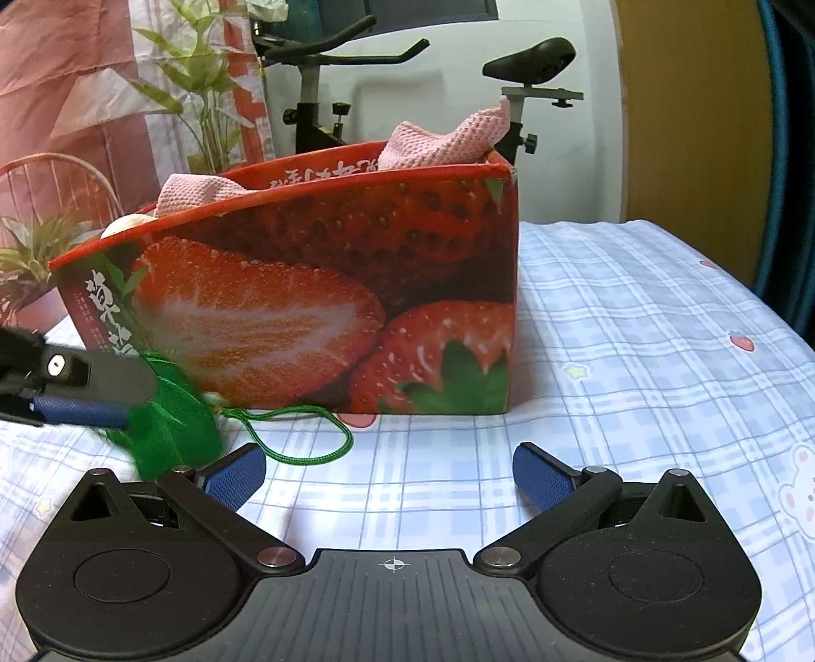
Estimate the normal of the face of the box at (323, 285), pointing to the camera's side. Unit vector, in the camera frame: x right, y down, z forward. (-0.11, 0.54, -0.83)
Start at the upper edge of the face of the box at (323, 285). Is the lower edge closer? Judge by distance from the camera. No.
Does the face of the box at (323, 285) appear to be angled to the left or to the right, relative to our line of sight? Left.
